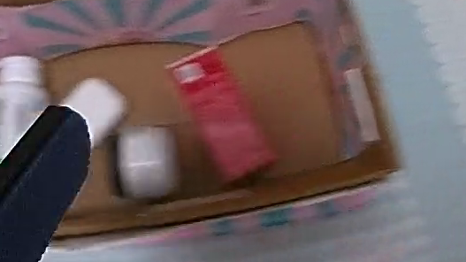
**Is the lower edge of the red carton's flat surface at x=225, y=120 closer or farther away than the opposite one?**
Closer.

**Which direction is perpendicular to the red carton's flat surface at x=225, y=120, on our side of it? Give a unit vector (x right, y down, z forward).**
(-0.03, -0.20, -0.98)

